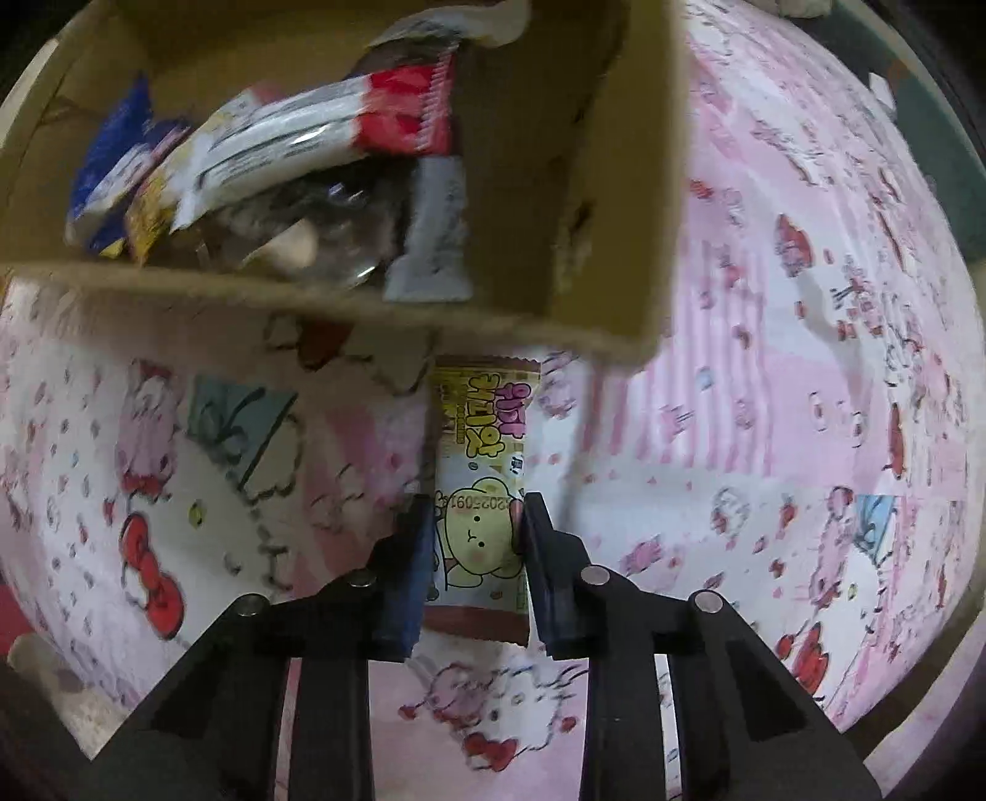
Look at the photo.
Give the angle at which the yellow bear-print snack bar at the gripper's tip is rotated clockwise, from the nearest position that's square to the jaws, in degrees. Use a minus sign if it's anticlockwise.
-1
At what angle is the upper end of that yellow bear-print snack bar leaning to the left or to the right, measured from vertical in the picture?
0°.
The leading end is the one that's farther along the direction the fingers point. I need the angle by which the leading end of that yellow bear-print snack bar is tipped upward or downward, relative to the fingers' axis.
Upward by 63°.
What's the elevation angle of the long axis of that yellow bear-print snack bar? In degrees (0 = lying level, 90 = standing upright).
7°.
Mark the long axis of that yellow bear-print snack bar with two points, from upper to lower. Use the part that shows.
x=477, y=357 and x=480, y=642
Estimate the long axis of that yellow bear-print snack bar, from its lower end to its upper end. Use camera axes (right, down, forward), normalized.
[-0.02, -0.97, 0.24]
